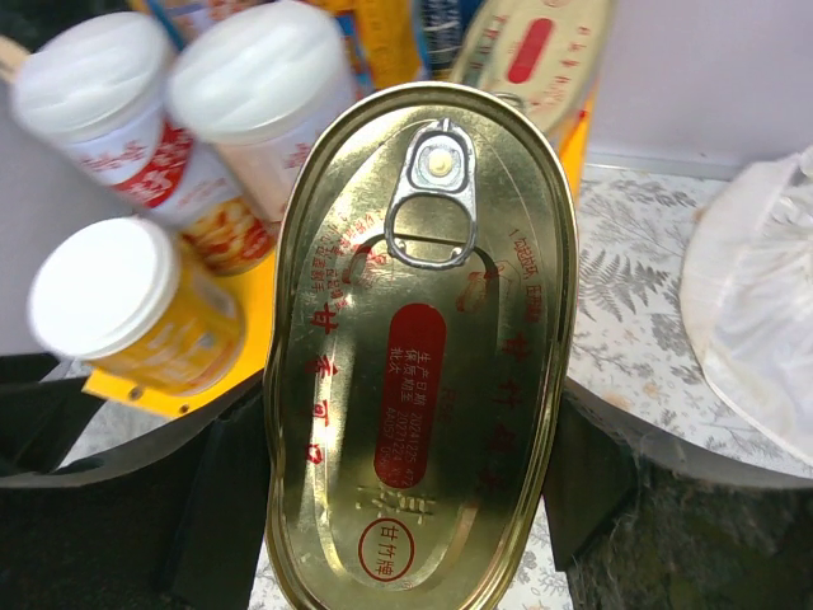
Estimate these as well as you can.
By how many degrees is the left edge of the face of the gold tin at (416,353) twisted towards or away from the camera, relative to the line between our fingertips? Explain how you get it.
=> Normal (right, down, forward): (-0.09, 0.01, -1.00)
Line between the fingertips: (1.00, 0.00, -0.02)
Result: away from the camera by 4 degrees
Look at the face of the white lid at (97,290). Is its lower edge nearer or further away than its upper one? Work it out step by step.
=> Normal (right, down, forward): (-0.18, -0.38, -0.91)
Result: nearer
